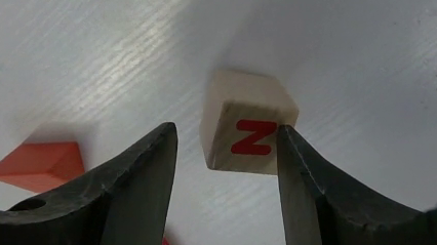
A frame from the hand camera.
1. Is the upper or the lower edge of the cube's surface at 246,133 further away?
The lower edge
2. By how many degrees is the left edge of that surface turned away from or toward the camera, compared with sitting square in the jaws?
Toward the camera by 8°
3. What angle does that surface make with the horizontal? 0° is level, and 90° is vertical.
11°
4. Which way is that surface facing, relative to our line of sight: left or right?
Right
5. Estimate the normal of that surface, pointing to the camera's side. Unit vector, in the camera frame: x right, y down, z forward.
(0.08, 0.42, -0.90)
